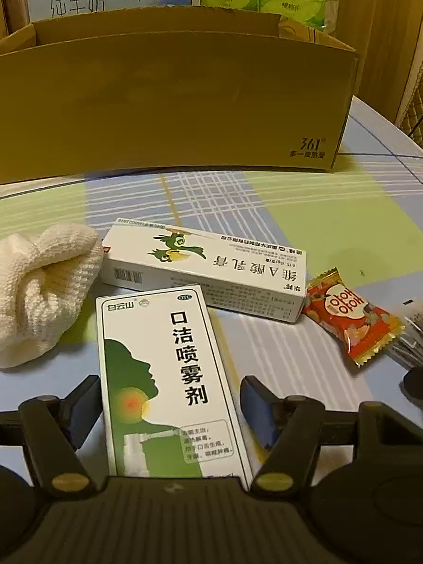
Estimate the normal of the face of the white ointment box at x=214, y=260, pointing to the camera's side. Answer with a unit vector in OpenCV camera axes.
(0.05, -0.66, -0.75)
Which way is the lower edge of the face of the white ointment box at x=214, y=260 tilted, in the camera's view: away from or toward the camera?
Toward.
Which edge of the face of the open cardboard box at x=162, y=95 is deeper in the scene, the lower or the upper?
Lower.
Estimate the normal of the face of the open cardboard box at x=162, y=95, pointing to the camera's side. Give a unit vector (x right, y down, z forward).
(0.12, 0.79, -0.60)
